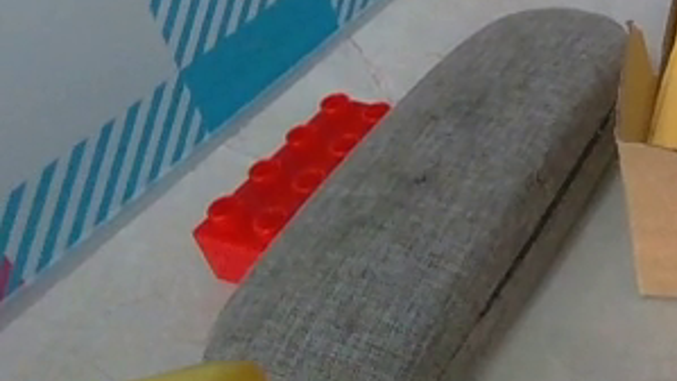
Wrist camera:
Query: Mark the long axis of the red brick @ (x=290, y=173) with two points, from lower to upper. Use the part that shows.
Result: (x=200, y=265) and (x=372, y=89)
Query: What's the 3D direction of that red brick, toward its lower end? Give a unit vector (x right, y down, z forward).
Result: [-0.58, 0.68, -0.45]
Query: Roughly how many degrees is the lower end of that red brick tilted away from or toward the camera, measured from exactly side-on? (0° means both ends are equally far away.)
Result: toward the camera by 26°
